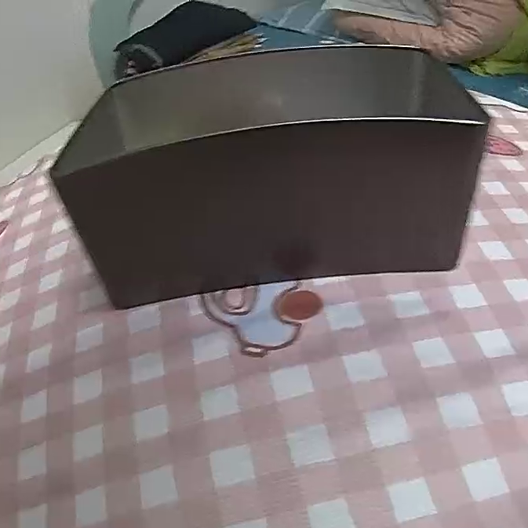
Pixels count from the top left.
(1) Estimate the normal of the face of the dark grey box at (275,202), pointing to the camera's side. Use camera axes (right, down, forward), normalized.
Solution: x=0.02, y=0.67, z=-0.74
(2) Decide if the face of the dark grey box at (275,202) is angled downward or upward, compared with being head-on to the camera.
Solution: down
